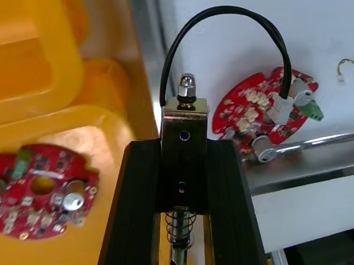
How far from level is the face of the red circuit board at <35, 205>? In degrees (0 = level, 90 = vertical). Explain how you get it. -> Normal (right, down, forward): [0.20, 0.53, -0.83]
Up: [0.08, 0.66, -0.75]
Result: 11°
